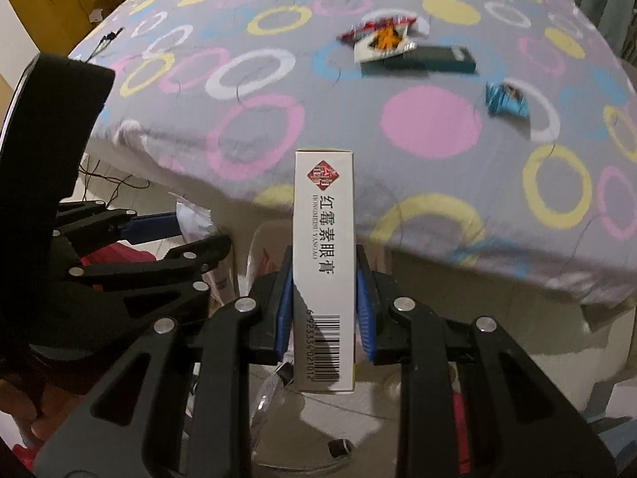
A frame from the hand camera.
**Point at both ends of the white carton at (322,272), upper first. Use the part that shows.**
(321,150) and (324,392)

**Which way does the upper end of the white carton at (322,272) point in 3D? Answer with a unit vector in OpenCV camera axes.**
(-0.01, -1.00, 0.07)

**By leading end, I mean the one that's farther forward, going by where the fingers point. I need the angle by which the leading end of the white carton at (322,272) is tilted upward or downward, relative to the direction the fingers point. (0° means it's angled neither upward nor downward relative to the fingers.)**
Upward by 60 degrees

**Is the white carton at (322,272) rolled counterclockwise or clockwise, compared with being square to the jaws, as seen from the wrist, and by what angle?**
Counterclockwise by 1 degree

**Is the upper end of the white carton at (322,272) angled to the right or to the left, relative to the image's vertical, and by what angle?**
To the left by 1 degree

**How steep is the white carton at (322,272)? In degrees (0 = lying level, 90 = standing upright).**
12 degrees

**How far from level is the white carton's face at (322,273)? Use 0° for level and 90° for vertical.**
14 degrees

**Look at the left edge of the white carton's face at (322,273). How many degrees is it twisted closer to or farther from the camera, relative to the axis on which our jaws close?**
Closer to the camera by 1 degree

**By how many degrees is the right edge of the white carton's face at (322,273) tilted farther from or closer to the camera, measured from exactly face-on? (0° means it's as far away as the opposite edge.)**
0 degrees

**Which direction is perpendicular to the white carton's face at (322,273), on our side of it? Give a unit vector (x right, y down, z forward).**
(-0.01, -0.07, -1.00)

